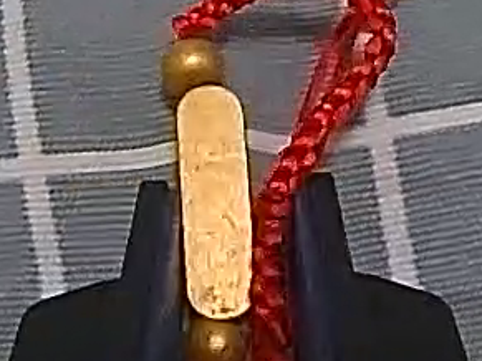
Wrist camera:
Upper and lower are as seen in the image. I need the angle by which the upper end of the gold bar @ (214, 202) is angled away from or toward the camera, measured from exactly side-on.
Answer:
31 degrees away.
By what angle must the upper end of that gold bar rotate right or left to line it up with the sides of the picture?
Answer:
Turn it 3 degrees right.
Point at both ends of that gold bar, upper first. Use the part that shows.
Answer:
(207, 85) and (221, 319)
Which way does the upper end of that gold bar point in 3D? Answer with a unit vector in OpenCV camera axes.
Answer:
(-0.07, -0.85, 0.52)
